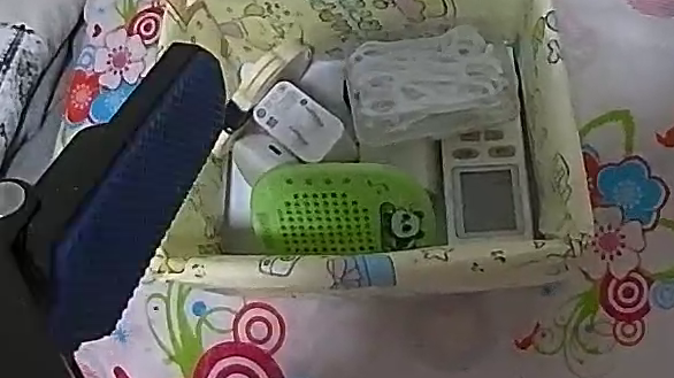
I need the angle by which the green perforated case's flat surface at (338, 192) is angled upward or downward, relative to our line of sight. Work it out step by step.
Normal (right, down, forward): (-0.08, 0.51, -0.85)
Result: 31° downward.

